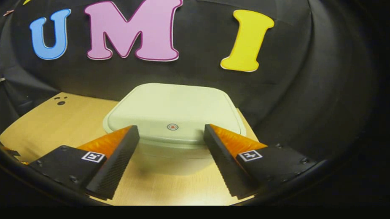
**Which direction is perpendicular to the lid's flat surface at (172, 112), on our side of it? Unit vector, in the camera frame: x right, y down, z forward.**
[0.13, -0.81, -0.57]

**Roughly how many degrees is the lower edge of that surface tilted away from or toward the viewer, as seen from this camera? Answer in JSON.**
{"direction": "toward", "degrees": 53}

